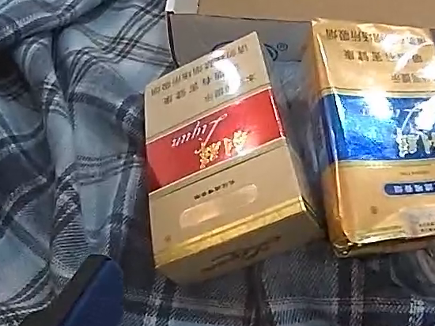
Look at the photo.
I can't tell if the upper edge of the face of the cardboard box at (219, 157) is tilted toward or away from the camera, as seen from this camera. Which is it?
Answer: away
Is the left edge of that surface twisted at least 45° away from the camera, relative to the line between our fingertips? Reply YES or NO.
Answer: NO
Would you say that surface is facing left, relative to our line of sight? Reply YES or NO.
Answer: YES
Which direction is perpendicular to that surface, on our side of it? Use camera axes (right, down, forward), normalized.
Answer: (-0.46, -0.49, -0.74)
